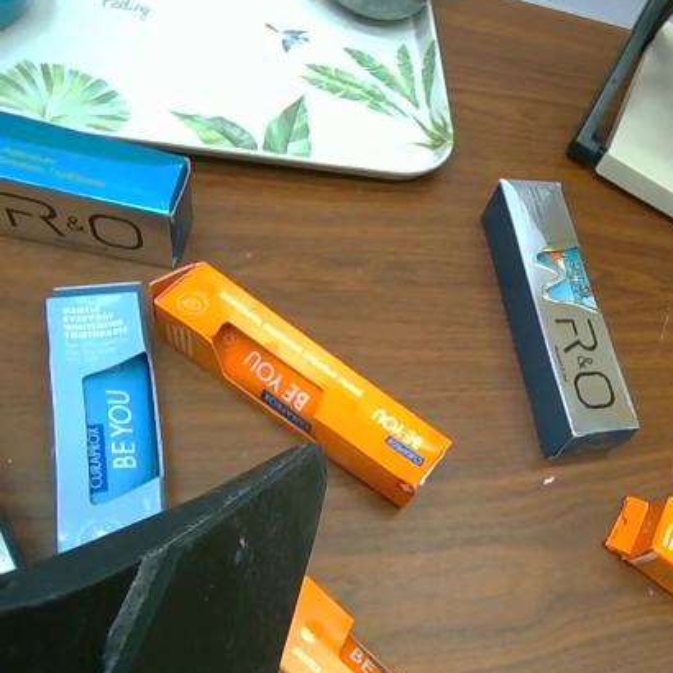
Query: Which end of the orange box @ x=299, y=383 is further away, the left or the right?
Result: the left end
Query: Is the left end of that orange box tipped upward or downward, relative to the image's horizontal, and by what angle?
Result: 35 deg upward
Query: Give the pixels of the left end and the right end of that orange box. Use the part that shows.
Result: x=152, y=282 and x=431, y=473
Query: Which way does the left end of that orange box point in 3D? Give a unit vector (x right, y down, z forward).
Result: (-0.79, -0.56, 0.25)
